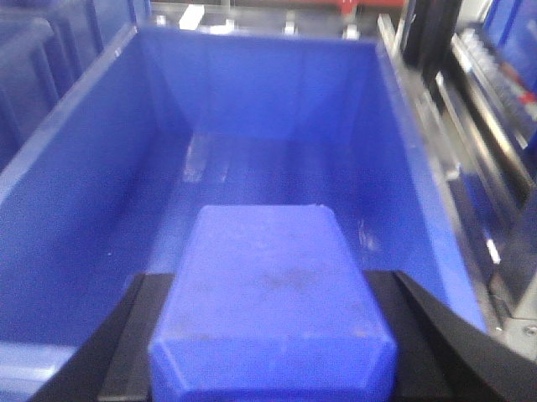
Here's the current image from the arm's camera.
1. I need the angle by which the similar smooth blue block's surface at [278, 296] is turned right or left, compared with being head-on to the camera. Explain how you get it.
Normal (right, down, forward): [-0.01, -0.91, -0.41]
Result: 0°.
